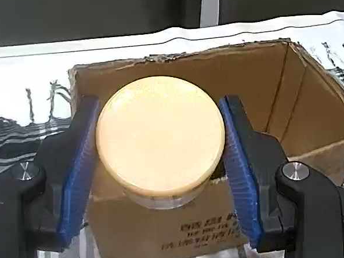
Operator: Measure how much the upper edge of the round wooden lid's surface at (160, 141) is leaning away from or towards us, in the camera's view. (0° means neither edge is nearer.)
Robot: Away by 12°
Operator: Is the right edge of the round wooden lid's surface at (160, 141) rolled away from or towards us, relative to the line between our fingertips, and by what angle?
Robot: Towards by 3°
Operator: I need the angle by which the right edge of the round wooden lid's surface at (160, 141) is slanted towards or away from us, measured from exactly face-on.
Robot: Towards by 2°
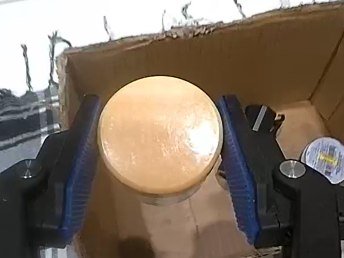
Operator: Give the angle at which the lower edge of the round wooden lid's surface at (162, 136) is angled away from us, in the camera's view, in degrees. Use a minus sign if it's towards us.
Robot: -1
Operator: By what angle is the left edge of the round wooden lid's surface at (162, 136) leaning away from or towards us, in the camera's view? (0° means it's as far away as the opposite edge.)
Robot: Towards by 4°
